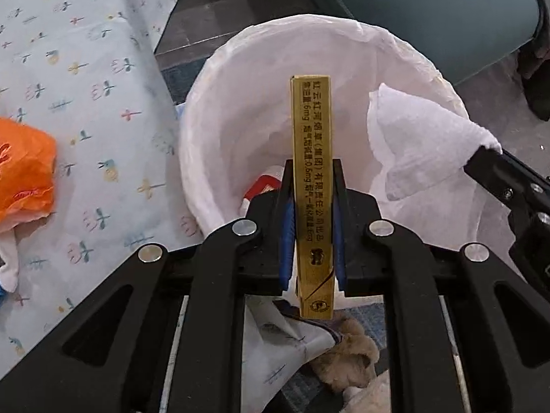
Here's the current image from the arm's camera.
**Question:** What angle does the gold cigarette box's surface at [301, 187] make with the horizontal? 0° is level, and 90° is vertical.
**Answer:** 35°

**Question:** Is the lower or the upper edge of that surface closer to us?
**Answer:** Upper

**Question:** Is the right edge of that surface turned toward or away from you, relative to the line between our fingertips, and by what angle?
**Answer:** 4° away

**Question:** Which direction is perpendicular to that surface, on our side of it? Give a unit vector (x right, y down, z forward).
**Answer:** x=-0.03, y=0.38, z=-0.92

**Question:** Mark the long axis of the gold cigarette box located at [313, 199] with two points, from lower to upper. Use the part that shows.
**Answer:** [316, 321] and [310, 75]

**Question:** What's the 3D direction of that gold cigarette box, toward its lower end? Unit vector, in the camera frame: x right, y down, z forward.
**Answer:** x=0.05, y=0.92, z=0.38

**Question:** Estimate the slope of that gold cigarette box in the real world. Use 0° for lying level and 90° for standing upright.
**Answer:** 33°

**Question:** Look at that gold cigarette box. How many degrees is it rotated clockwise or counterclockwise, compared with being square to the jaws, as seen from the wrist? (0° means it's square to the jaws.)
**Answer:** 2° CCW

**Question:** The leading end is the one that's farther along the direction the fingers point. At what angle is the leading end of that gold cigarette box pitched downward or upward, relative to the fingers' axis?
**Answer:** 75° up

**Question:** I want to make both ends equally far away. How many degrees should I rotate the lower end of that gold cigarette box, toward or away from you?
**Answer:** Turn it 25° toward me

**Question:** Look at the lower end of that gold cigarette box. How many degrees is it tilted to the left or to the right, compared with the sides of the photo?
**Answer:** 1° right

